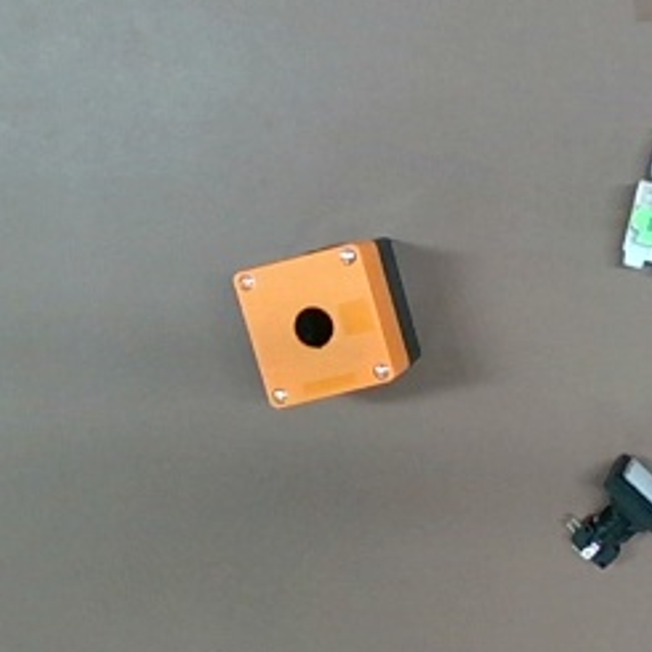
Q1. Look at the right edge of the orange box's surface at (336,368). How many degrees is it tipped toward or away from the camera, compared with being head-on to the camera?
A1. 18° toward.

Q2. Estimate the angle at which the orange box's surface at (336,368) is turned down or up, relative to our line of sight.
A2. 12° down.

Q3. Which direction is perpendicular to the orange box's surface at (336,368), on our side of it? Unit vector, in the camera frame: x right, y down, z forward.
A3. (-0.31, 0.16, -0.94)

